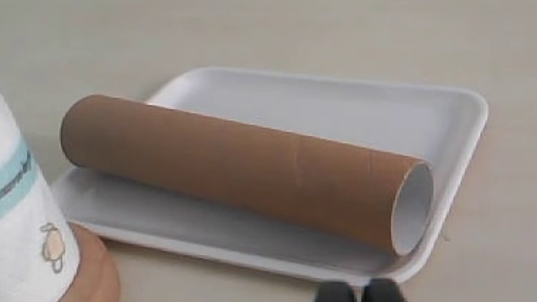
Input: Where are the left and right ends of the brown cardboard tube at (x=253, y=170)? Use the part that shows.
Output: (x=62, y=122) and (x=429, y=214)
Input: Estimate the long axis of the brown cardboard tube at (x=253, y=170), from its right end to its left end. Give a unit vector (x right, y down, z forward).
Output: (-0.80, -0.19, 0.57)
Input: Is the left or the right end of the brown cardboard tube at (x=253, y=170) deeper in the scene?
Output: left
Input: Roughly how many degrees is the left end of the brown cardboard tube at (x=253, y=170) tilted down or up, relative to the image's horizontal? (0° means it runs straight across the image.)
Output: up by 14 degrees
